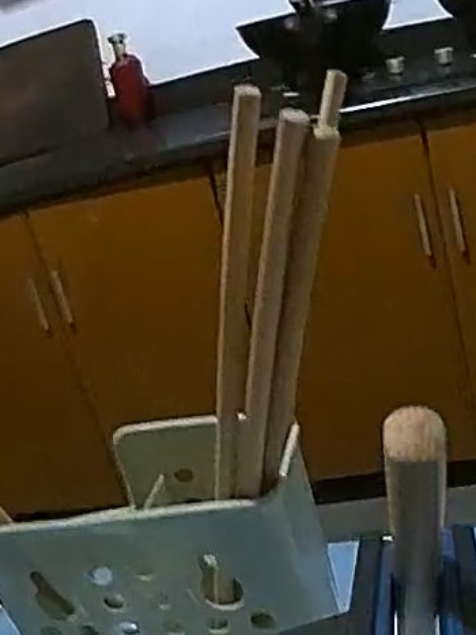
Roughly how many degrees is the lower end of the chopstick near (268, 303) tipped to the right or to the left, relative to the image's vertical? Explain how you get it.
Ends: lower (248, 497); upper (295, 109)
Result: Left by 7 degrees
